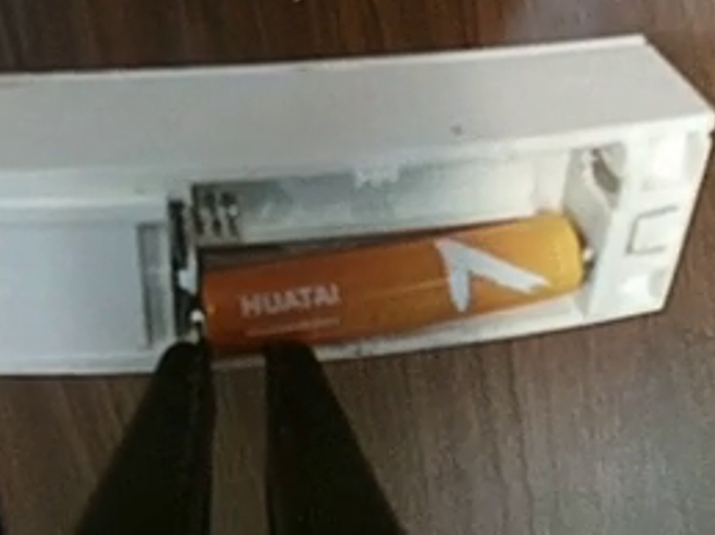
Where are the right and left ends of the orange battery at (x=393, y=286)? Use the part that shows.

(x=584, y=250) and (x=200, y=312)

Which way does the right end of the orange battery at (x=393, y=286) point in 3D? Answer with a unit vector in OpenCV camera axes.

(0.96, -0.13, 0.23)

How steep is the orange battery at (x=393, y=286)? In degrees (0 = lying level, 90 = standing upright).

35 deg.

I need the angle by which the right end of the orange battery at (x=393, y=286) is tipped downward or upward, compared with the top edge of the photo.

9 deg up.

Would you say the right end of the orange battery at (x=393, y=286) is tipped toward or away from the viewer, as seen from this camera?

Away.

